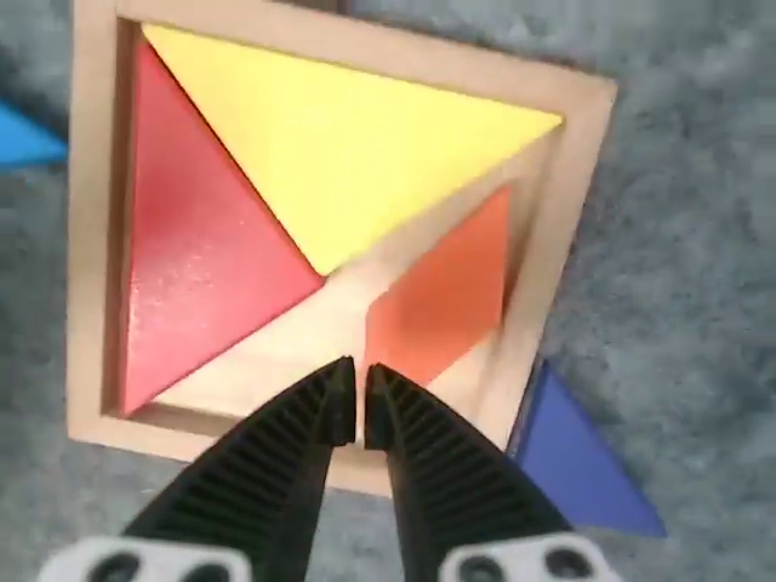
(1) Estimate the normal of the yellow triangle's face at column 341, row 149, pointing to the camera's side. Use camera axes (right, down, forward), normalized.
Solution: x=-0.03, y=0.31, z=-0.95
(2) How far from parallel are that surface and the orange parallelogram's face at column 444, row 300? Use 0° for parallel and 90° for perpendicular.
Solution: 5 degrees
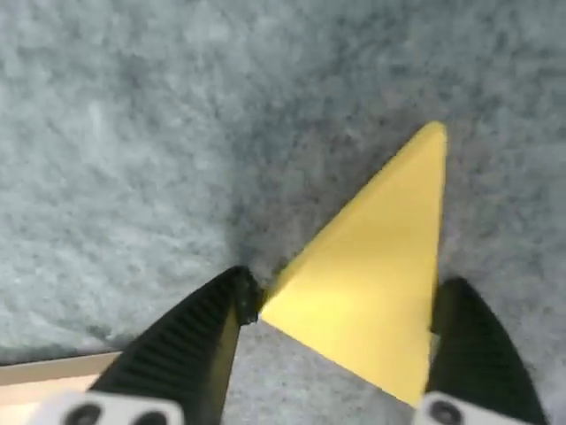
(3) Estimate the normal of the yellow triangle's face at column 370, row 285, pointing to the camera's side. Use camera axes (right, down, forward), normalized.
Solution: x=-0.06, y=0.49, z=-0.87
